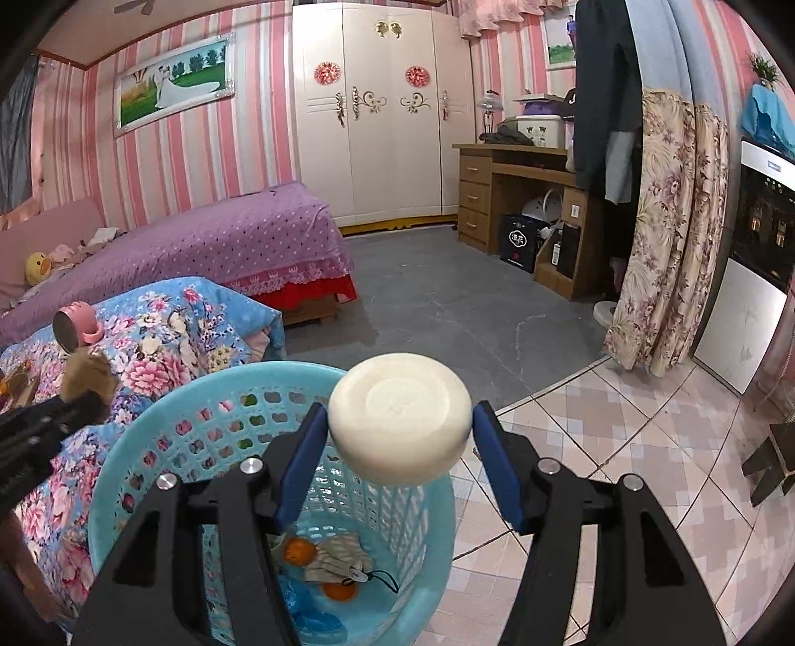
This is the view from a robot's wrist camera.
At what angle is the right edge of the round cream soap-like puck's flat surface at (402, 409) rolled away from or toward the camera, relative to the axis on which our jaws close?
toward by 1°
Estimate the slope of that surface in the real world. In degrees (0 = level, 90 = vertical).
11°
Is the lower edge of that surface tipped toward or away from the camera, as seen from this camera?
toward
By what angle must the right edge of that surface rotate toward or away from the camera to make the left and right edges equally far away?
0°
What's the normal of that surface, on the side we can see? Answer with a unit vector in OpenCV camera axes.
(-0.01, -0.74, -0.68)
